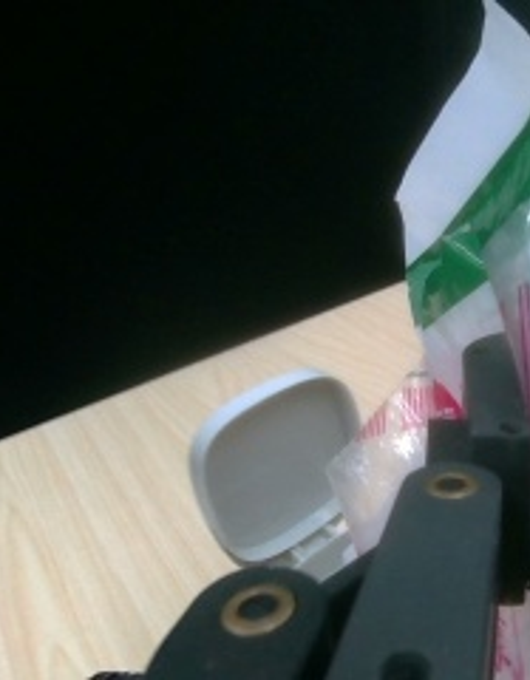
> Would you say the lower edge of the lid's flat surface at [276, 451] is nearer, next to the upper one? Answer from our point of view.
No
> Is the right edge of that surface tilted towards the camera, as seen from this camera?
No
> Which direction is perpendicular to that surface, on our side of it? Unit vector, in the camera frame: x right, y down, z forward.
[0.54, 0.36, -0.76]
